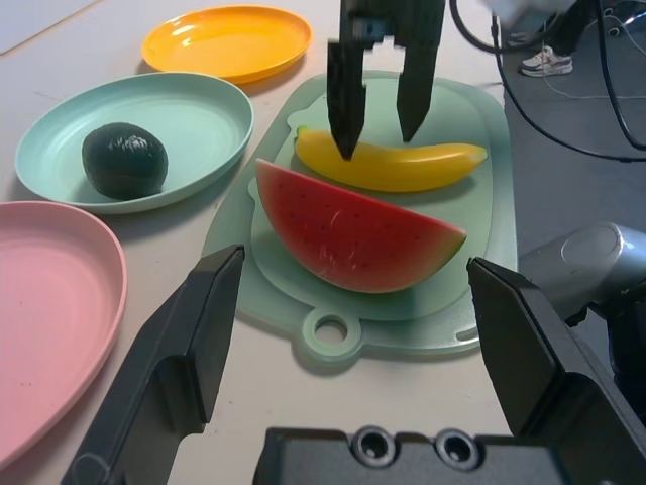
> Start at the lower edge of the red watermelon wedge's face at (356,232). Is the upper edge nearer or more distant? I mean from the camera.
Nearer.
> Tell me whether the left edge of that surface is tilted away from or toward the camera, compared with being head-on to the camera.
Away.
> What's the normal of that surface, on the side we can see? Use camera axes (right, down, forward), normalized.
[-0.54, 0.33, -0.77]
